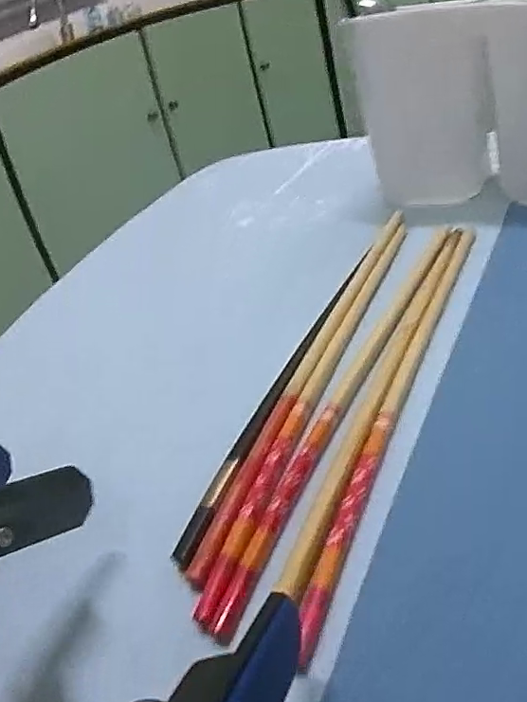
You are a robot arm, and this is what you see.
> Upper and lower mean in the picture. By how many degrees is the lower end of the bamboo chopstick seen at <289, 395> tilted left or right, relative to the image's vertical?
30 degrees left
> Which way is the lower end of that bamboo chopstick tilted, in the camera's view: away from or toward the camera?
toward
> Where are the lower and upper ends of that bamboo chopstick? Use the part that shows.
<191, 583> and <401, 213>
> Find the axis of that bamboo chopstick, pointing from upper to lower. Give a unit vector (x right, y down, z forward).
[-0.41, 0.60, -0.68]
